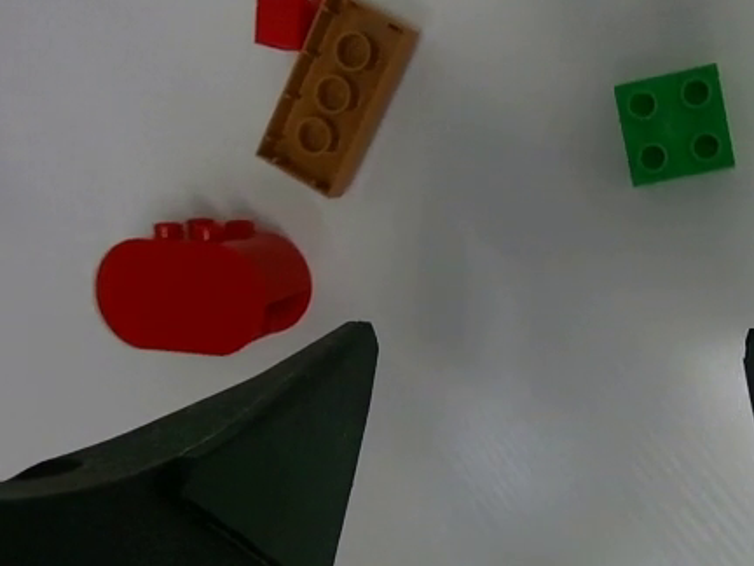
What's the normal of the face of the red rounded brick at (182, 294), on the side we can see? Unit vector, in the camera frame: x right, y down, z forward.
[-0.41, 0.17, -0.90]
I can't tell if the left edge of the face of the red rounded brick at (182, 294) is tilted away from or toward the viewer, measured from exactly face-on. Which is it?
away
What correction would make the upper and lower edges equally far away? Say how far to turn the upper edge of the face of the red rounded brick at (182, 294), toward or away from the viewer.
turn it 13° away from the viewer
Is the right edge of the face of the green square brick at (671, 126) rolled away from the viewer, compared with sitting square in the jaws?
no
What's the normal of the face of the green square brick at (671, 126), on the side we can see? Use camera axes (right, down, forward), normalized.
[-0.41, 0.16, -0.90]
